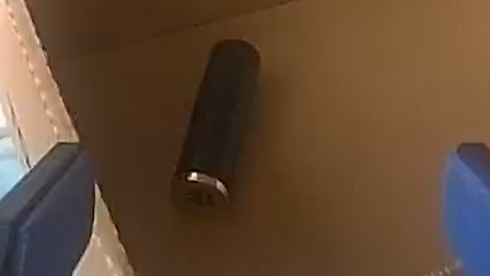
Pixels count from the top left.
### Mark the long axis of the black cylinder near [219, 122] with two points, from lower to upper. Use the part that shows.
[199, 205] and [239, 39]

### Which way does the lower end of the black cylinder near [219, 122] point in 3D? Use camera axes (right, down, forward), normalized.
(-0.16, 0.74, -0.66)

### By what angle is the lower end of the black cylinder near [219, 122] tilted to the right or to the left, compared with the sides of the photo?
left by 14 degrees

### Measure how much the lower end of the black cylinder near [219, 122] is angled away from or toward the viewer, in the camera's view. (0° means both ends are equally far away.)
toward by 42 degrees

